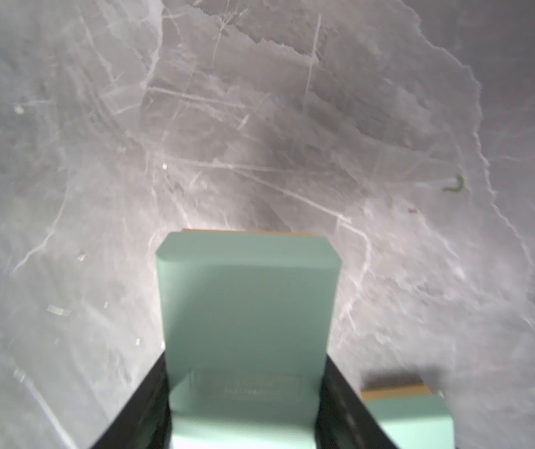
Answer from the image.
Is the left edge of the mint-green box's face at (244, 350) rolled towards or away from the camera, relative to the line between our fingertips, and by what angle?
Away by 1°
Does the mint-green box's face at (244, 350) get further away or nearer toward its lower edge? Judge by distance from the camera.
Further away
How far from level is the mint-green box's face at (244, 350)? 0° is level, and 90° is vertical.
6°
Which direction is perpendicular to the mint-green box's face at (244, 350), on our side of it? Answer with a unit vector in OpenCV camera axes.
x=0.10, y=0.31, z=-0.95
